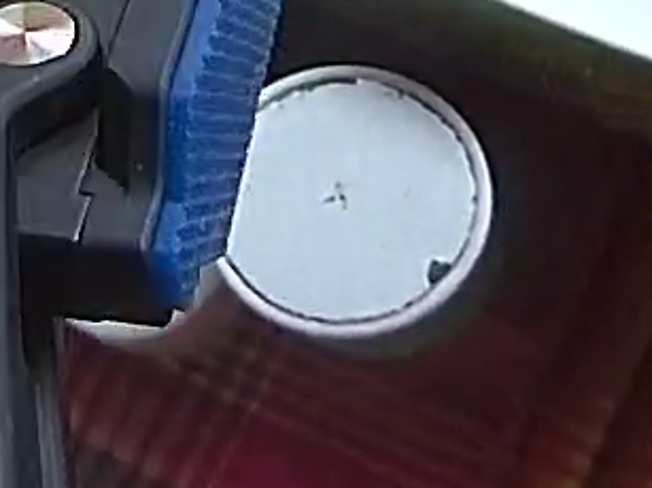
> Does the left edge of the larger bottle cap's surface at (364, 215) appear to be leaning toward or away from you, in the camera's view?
Away
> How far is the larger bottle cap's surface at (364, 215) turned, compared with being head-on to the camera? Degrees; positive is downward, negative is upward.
-12
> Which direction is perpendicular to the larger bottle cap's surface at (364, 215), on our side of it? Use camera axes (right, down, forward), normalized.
x=-0.19, y=-0.19, z=-0.96
